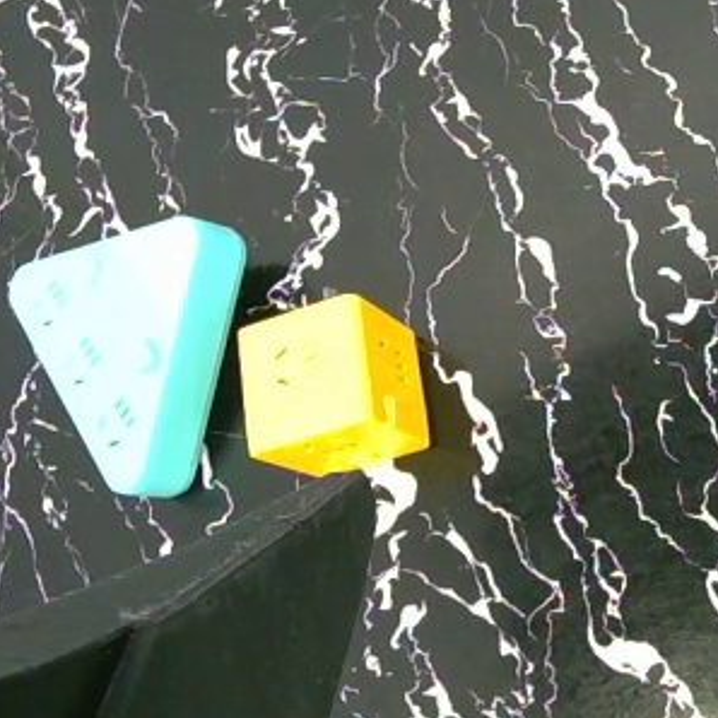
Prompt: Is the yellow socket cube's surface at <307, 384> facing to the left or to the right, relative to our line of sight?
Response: Left

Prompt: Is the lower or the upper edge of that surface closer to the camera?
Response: Lower

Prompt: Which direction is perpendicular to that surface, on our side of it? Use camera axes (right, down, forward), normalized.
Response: (-0.50, -0.28, -0.82)

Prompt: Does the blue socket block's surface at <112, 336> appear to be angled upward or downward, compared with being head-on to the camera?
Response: Up

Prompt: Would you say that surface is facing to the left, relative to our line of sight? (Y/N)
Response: Y

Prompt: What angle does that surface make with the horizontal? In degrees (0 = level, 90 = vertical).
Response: 9 degrees

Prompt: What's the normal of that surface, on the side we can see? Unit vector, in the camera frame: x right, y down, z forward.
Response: (-0.61, -0.16, -0.78)

